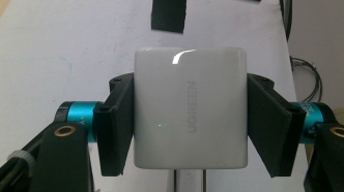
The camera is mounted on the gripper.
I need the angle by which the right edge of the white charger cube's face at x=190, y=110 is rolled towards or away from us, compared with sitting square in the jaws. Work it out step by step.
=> Normal (right, down, forward): [-0.02, -0.02, -1.00]
Line between the fingertips: [1.00, 0.00, 0.01]
Result: 2° towards us
